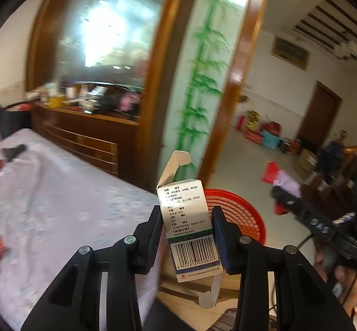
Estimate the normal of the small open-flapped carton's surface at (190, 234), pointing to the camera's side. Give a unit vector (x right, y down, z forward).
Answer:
(-0.06, -0.33, -0.94)
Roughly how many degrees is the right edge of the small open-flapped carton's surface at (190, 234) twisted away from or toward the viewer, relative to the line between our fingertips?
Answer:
toward the viewer by 1 degree
